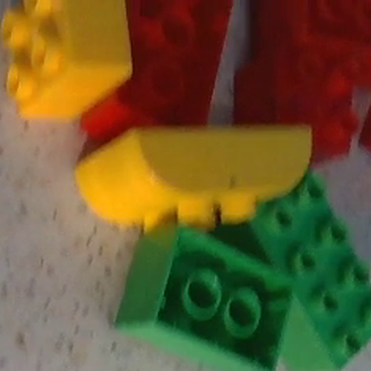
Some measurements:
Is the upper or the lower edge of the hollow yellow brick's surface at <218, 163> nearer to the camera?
the lower edge
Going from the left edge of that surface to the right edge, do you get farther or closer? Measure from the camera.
farther
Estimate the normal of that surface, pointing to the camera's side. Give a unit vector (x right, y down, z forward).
[0.62, -0.27, -0.74]
